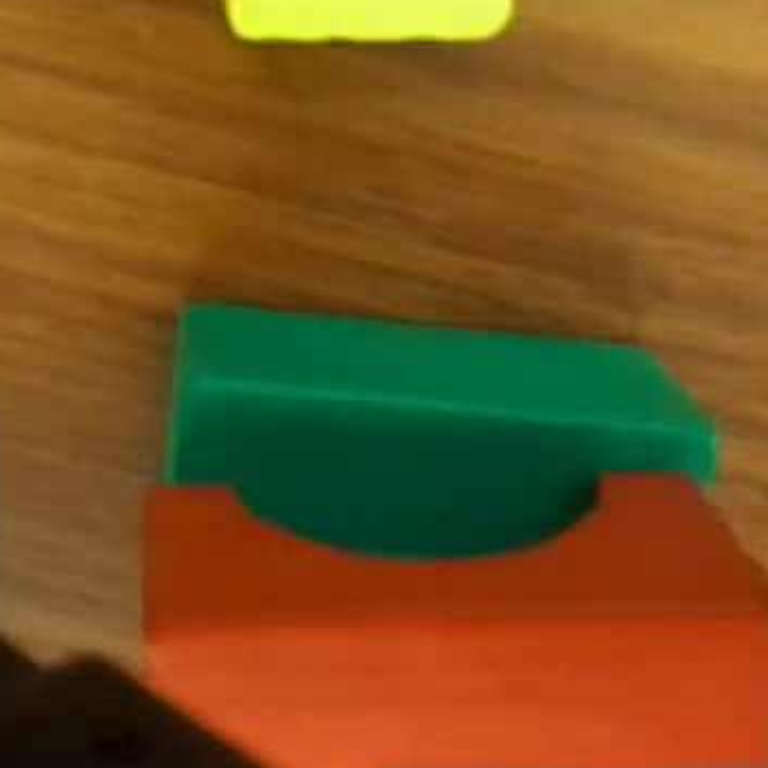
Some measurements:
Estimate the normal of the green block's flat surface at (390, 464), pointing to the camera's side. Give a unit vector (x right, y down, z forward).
[0.12, 0.23, -0.97]
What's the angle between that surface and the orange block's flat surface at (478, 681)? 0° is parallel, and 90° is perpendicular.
6°
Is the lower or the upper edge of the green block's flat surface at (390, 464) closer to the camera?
upper
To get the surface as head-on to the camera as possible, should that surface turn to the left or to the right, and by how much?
turn it left by 7°
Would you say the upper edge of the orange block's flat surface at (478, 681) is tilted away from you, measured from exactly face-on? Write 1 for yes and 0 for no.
0
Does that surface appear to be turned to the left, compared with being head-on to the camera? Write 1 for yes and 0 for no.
0
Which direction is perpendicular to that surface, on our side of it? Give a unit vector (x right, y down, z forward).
[0.19, 0.29, -0.94]
